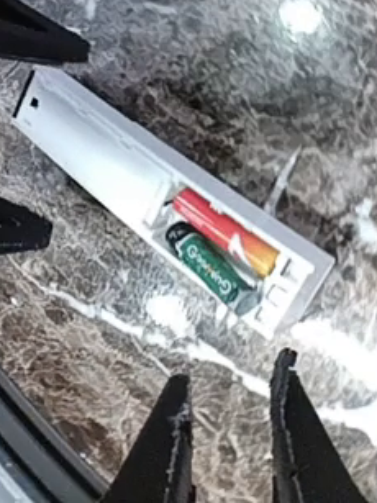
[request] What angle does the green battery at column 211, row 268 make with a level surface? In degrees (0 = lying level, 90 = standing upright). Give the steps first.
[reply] Ends: upper column 171, row 227; lower column 252, row 308
Axis, lower to upper (right, down, forward): (-0.61, -0.64, 0.47)
Up: (-0.55, 0.09, -0.83)
Result: 6 deg
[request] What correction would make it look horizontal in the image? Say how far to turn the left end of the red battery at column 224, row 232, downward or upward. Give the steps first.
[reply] Ends: left column 175, row 197; right column 274, row 267
Result: turn it 35 deg downward
